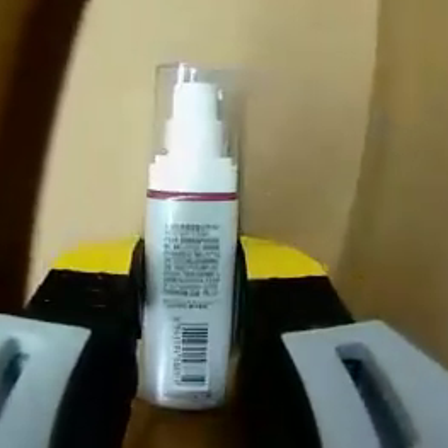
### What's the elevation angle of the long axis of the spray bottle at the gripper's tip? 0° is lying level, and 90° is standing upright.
11 degrees.

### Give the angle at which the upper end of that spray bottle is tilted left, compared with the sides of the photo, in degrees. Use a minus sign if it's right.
-1

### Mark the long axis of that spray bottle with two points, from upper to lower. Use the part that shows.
<192, 65> and <189, 410>

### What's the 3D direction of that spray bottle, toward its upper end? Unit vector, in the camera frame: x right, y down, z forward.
[-0.01, -1.00, -0.05]

